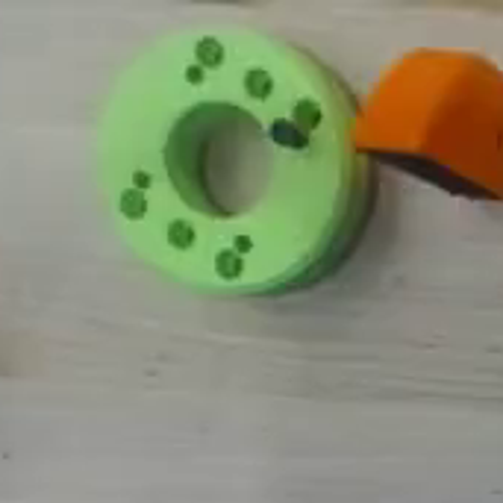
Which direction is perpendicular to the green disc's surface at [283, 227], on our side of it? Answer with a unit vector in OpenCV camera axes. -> [-0.48, -0.07, -0.87]
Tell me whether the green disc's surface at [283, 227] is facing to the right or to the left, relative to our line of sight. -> left
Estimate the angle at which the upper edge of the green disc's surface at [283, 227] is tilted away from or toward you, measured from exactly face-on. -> away by 6°
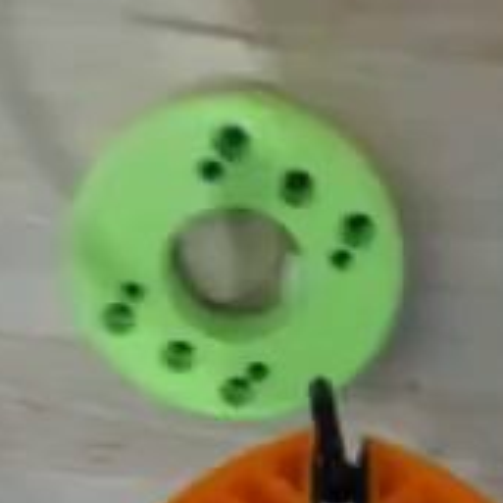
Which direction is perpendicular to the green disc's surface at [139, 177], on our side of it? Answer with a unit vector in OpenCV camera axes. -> [-0.05, 0.36, -0.93]
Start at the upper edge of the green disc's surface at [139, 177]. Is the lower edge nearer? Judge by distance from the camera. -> no
